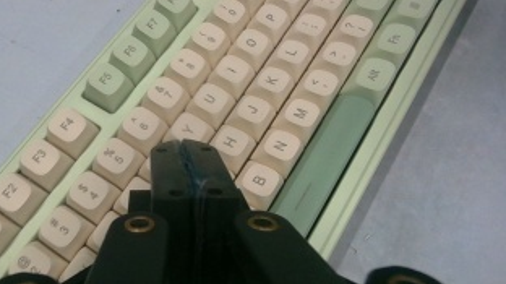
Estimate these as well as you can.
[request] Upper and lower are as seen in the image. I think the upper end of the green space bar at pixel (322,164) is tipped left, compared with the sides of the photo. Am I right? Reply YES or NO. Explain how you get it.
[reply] Ends: upper (363,97); lower (285,224)
Result: NO
